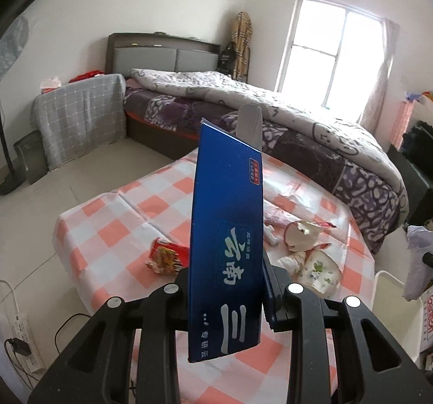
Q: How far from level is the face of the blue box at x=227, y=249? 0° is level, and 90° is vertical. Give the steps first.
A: Normal (right, down, forward): x=0.56, y=-0.22, z=-0.80
Up: x=0.11, y=-0.75, z=-0.65
Result: 42°
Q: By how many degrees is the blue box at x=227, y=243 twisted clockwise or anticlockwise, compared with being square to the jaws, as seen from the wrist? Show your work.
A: Ends: upper x=228, y=120; lower x=228, y=364
Axis, lower to upper (right, down, forward): x=0.02, y=-0.96, z=0.28
Fingers: x=0.07, y=-0.24, z=0.97
Result: 0°
